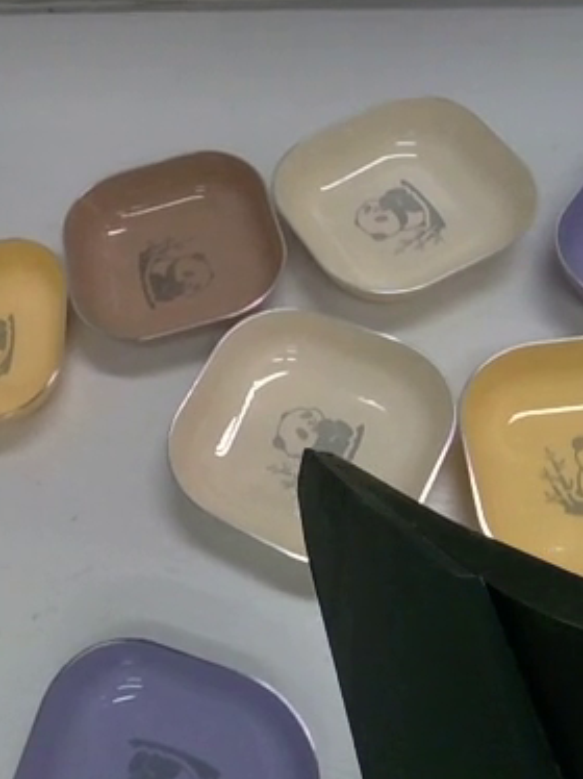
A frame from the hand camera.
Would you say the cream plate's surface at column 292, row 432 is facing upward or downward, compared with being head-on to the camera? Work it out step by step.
Normal (right, down, forward): [-0.05, -0.45, -0.89]
Result: up
